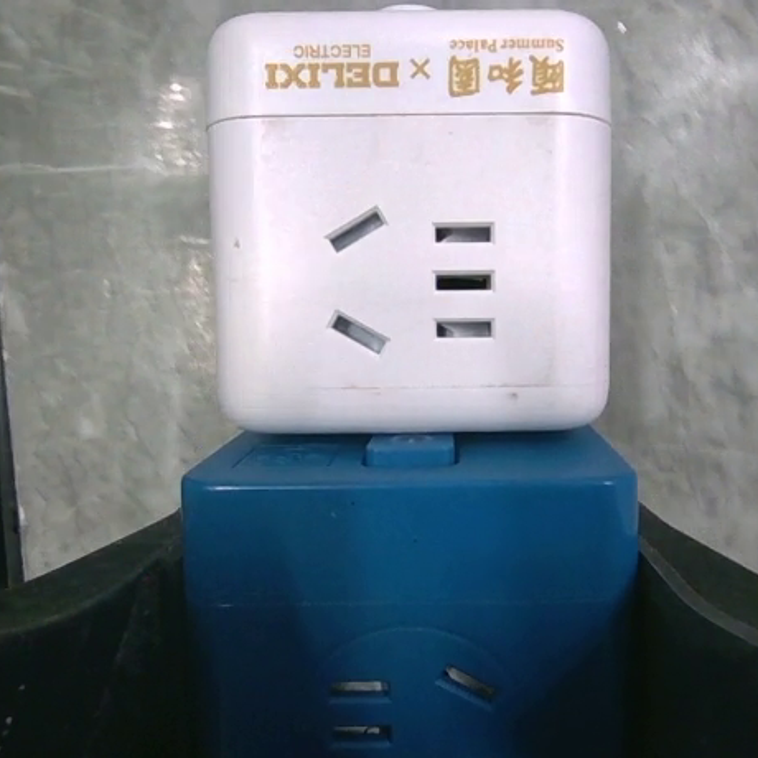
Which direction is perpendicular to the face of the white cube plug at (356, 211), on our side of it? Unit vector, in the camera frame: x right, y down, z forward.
[-0.09, 0.05, -0.99]
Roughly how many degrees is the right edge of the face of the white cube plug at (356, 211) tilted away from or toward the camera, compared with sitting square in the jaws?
1 degree away.
